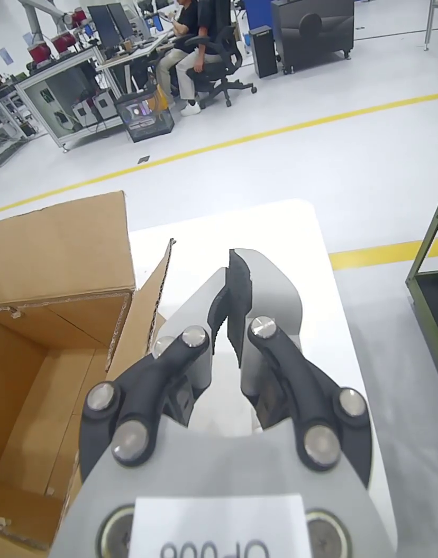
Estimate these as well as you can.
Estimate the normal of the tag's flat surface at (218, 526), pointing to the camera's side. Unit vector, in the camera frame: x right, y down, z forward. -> x=-0.02, y=-0.83, z=-0.56
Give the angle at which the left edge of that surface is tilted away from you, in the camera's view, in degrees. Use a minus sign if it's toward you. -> 2
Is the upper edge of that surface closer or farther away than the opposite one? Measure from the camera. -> Farther away.
